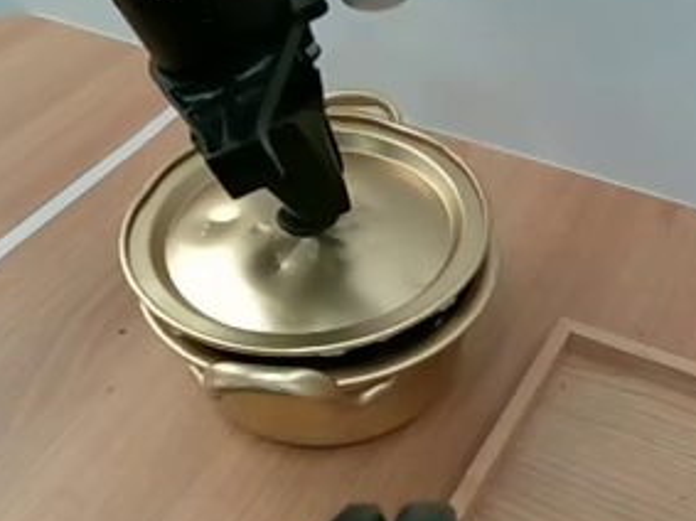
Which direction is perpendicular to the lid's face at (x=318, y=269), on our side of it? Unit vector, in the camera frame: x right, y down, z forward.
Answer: (-0.07, -0.76, -0.64)
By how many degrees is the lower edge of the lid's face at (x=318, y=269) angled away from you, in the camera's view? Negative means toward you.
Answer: -50
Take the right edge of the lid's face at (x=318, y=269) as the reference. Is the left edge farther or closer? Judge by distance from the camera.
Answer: Farther
